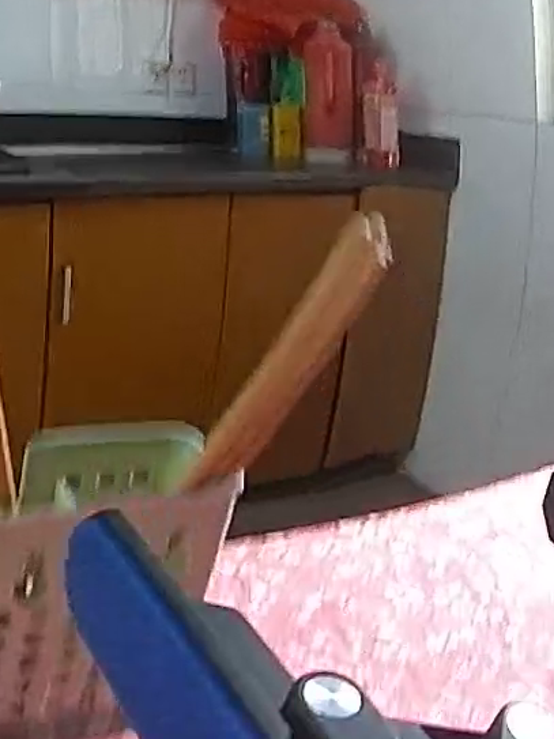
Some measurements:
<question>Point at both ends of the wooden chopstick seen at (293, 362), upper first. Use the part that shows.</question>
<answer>(385, 219) and (190, 497)</answer>
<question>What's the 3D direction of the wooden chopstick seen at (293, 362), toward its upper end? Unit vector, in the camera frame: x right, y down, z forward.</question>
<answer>(0.60, -0.77, -0.22)</answer>
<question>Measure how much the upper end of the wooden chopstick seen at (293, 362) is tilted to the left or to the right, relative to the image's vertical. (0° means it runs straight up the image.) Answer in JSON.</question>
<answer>{"direction": "right", "degrees": 35}</answer>
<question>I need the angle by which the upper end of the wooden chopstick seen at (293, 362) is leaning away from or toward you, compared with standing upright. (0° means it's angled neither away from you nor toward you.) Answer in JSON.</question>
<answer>{"direction": "away", "degrees": 3}</answer>
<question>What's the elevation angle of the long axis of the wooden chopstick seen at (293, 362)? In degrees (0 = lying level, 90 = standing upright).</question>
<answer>62 degrees.</answer>
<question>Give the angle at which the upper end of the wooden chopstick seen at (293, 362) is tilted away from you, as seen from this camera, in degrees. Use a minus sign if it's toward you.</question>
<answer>-12</answer>
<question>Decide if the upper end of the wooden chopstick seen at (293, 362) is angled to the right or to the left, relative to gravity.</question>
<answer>Right.</answer>
